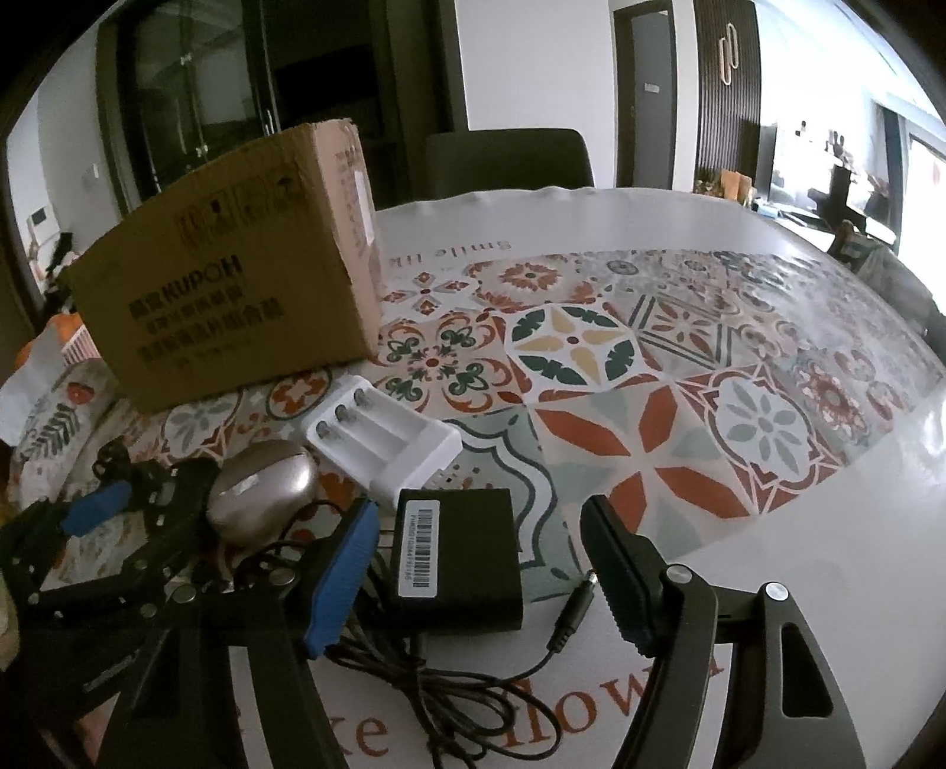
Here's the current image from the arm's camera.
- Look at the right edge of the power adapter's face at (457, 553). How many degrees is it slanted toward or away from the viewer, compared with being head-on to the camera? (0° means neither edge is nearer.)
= toward by 2 degrees
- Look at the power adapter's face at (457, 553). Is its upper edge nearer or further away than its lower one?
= further away
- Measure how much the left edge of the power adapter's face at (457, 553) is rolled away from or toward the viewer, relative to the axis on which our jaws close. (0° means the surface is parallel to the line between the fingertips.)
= 0 degrees
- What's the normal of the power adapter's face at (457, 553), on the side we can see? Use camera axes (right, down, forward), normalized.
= (0.00, -0.81, -0.59)
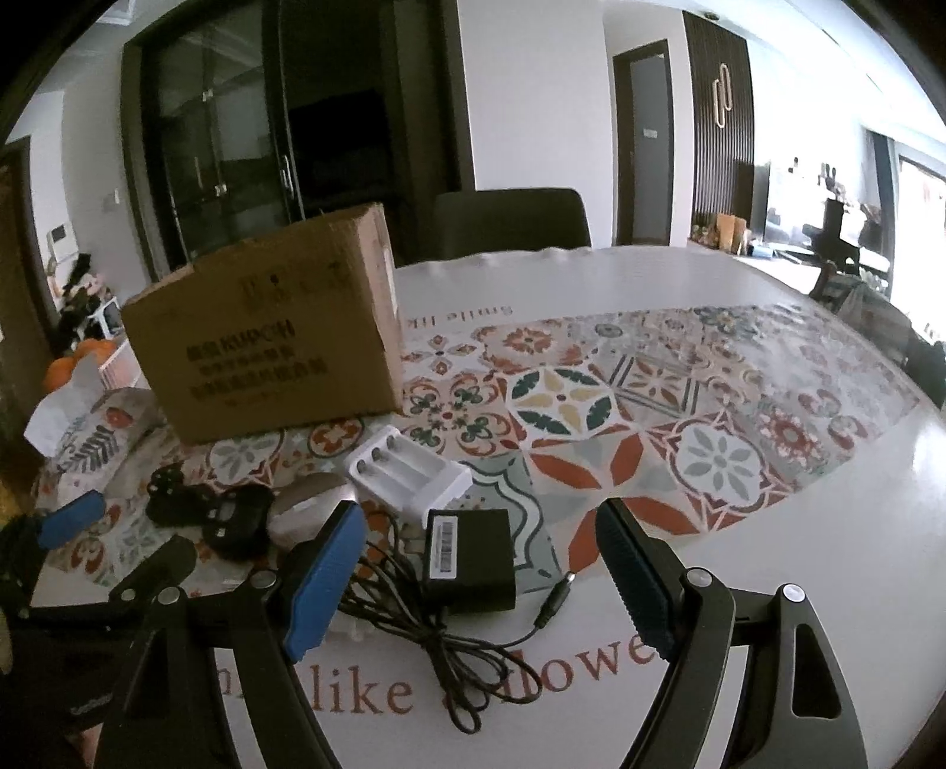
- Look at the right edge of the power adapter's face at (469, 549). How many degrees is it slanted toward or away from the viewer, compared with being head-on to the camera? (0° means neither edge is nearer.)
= 0 degrees
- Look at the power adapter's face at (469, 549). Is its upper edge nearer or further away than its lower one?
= further away
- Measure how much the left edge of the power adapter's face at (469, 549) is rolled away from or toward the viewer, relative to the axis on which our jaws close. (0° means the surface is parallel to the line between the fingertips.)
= toward by 1 degree
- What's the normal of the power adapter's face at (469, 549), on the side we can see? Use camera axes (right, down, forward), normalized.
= (0.01, -0.88, -0.48)
